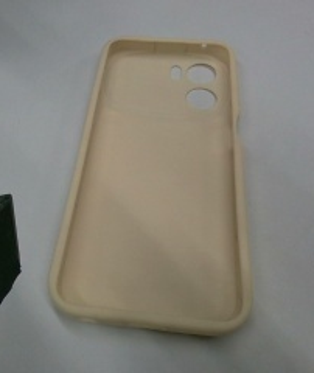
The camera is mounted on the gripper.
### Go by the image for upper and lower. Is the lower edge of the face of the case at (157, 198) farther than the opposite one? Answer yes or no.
no

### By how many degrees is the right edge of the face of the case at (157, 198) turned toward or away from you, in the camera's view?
3° away from me

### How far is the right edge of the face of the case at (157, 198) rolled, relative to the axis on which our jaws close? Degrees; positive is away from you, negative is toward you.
0

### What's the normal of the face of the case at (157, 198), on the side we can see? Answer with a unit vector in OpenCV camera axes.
[0.05, -0.51, -0.86]

